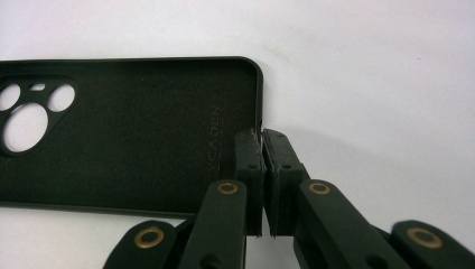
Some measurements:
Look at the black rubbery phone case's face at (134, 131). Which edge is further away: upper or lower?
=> the upper edge
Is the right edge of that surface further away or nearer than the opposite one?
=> nearer
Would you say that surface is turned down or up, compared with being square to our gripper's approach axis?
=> up
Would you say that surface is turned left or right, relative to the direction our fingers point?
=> left
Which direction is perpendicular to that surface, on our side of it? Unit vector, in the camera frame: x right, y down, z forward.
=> x=-0.12, y=-0.29, z=-0.95
